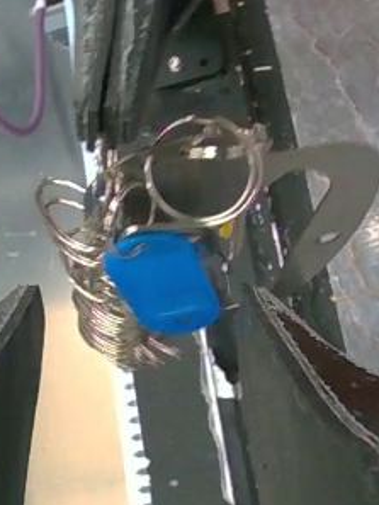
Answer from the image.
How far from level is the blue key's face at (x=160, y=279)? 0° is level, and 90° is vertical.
57 deg
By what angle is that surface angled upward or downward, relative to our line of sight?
down by 42 deg
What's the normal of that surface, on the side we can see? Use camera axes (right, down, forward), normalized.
x=0.14, y=0.63, z=-0.76
